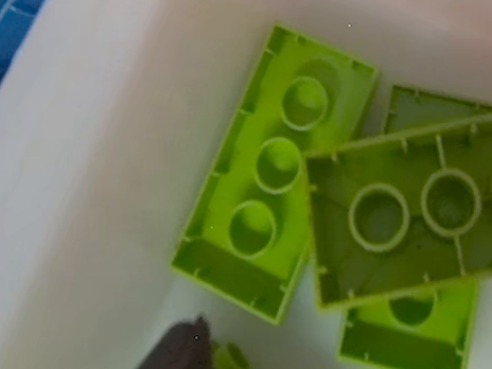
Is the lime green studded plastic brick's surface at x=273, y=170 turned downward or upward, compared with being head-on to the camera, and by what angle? 5 degrees downward
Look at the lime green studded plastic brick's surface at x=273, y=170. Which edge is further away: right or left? the left edge
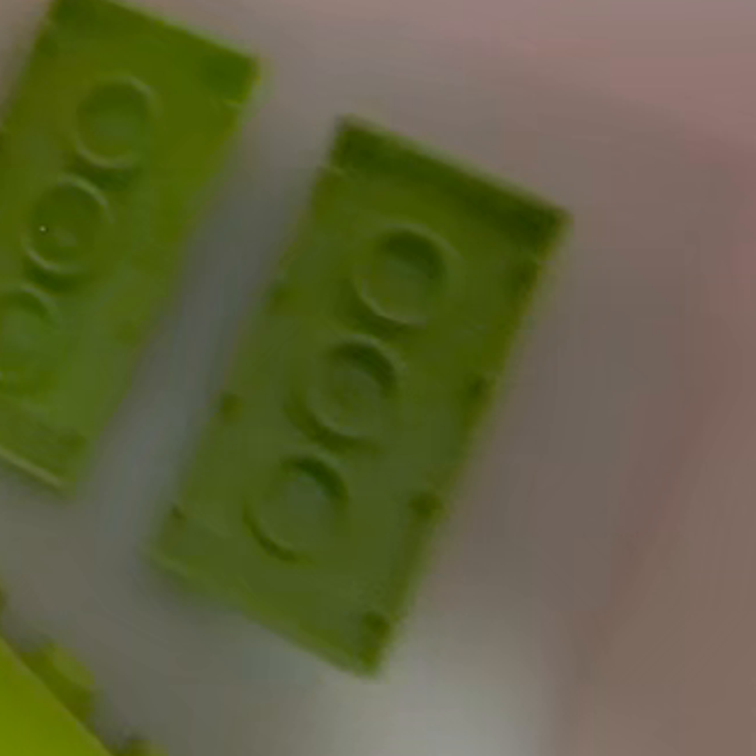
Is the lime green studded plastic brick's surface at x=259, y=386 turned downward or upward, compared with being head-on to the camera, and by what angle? 11 degrees upward
